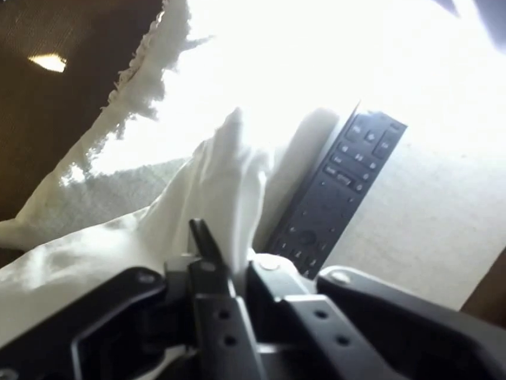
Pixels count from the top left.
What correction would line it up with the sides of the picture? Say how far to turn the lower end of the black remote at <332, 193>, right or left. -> Turn it 30 degrees right.
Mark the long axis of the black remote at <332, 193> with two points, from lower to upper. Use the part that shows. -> <289, 267> and <380, 111>
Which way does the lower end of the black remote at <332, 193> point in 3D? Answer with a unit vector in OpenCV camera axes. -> x=-0.47, y=0.88, z=-0.06
